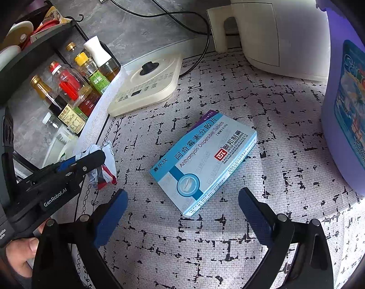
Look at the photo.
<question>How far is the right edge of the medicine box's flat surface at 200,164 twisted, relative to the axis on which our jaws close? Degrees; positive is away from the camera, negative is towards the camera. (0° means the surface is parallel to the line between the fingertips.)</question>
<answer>-23</answer>
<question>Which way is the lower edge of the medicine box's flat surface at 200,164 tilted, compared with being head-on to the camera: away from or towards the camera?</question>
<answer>towards</answer>
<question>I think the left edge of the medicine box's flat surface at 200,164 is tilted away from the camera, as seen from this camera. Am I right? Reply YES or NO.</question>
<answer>YES</answer>
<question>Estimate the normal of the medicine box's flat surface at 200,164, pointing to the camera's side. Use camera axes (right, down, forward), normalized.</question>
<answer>(-0.39, -0.52, -0.76)</answer>
